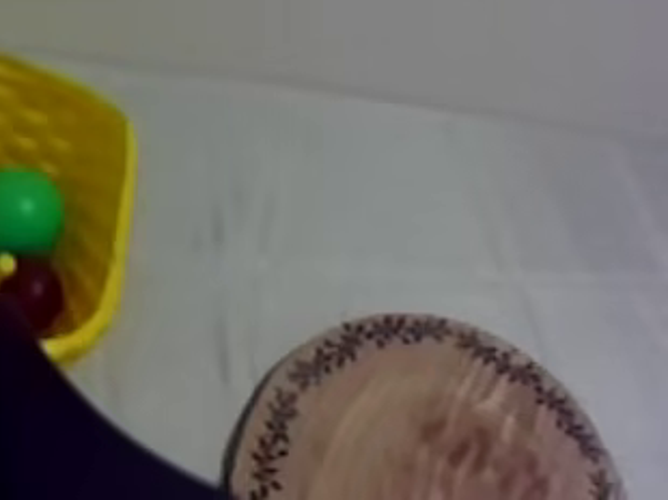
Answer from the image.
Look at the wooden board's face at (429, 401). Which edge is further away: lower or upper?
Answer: Upper
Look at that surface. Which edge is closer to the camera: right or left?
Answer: Left
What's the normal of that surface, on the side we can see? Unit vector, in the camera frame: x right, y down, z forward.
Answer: (0.34, -0.63, -0.70)
